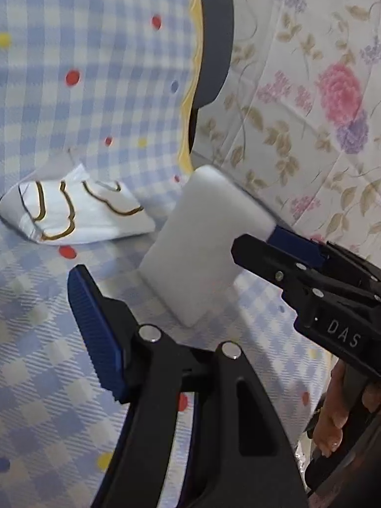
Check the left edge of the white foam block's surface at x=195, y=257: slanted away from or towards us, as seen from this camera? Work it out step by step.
Normal (right, down, forward): [-0.44, 0.31, -0.84]
Result: Away
